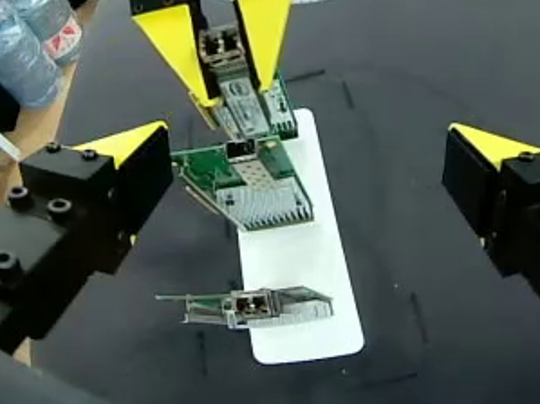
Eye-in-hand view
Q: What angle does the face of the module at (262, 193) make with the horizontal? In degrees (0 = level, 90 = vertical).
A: 89 degrees
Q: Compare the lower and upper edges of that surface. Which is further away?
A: lower
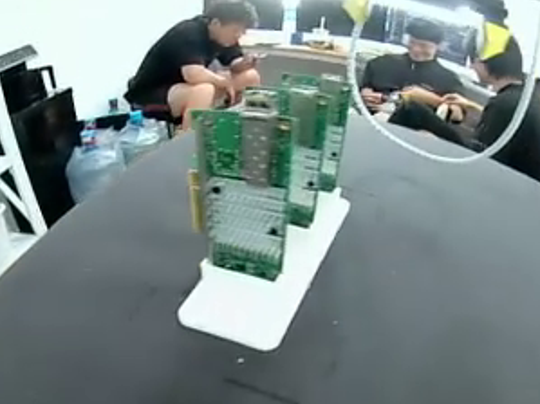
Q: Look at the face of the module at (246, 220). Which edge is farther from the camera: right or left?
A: left
